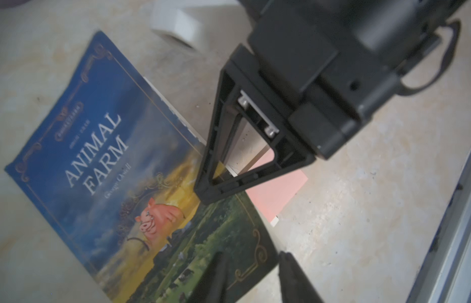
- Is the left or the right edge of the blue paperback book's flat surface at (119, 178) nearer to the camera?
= Right.
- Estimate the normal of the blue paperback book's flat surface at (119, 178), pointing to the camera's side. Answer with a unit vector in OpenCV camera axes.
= x=-0.29, y=-0.05, z=-0.96
